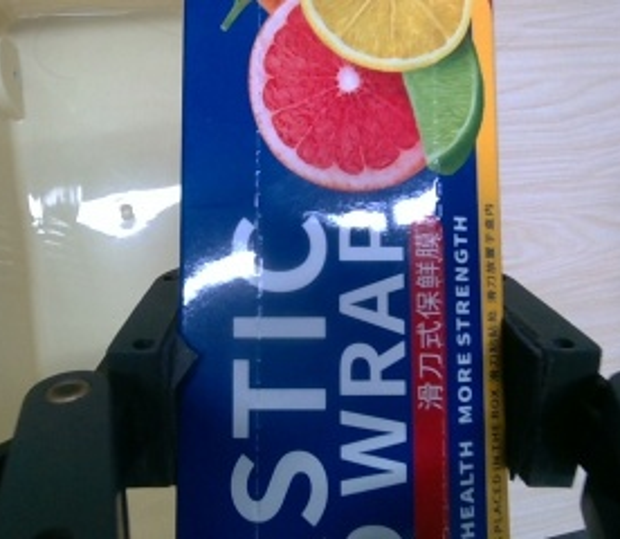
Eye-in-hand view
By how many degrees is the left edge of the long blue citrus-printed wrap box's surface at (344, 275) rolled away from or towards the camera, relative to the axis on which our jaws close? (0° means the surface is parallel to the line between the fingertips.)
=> towards the camera by 1 degree
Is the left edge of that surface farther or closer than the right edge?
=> closer
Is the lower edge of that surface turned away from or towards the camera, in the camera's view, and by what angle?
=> towards the camera by 5 degrees
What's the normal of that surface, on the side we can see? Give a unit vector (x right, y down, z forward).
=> (0.07, -0.10, -0.99)
